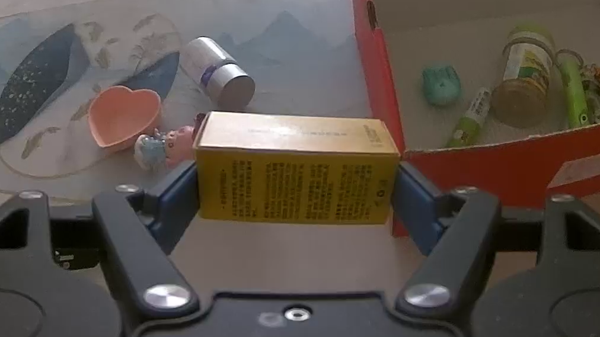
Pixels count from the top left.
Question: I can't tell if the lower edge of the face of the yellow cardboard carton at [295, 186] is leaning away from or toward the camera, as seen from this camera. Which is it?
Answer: away from the camera

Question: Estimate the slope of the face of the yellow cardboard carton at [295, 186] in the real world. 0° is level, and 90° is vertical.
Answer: 59°

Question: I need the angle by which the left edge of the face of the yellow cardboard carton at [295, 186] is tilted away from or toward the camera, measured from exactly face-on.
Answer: 2° toward the camera

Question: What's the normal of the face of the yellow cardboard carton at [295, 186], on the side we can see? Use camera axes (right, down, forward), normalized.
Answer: [0.04, 0.47, -0.88]

